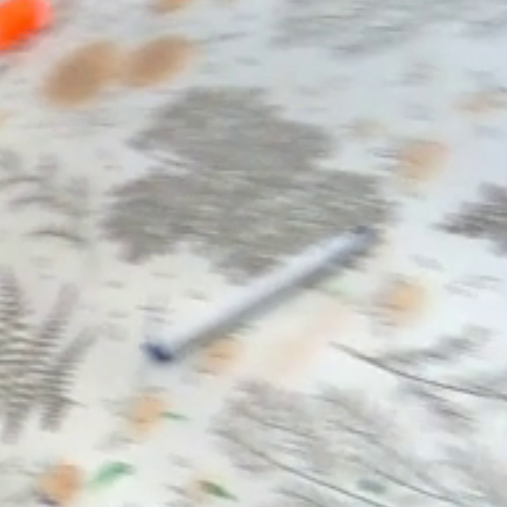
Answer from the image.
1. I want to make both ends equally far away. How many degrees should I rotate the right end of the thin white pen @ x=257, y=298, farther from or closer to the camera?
Turn it farther from the camera by 4°
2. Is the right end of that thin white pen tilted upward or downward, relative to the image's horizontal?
Up
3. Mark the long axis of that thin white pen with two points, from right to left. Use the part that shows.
x=373, y=228 and x=151, y=362
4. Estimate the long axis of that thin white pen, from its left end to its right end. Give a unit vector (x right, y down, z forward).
x=0.83, y=-0.56, z=-0.04
